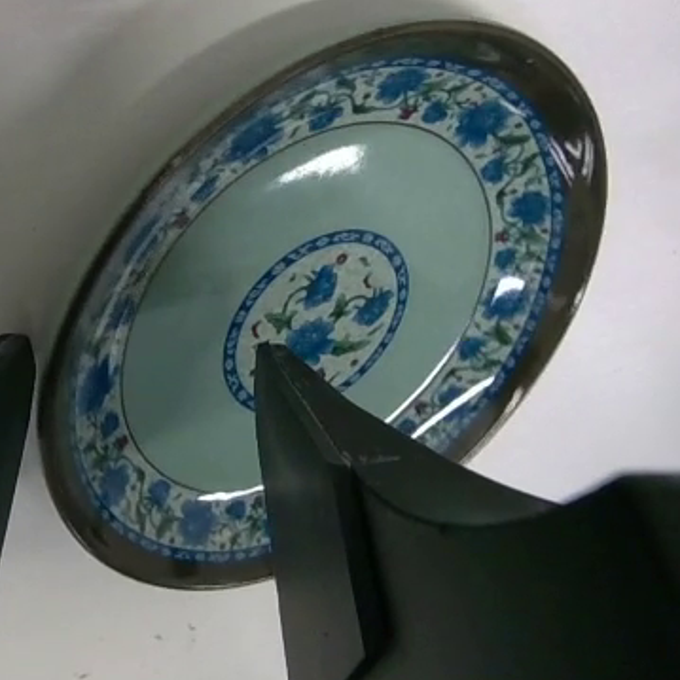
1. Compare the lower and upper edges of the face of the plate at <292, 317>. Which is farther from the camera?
lower
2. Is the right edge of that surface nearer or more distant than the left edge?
more distant
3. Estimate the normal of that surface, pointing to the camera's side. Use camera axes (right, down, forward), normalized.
x=0.61, y=0.52, z=-0.60
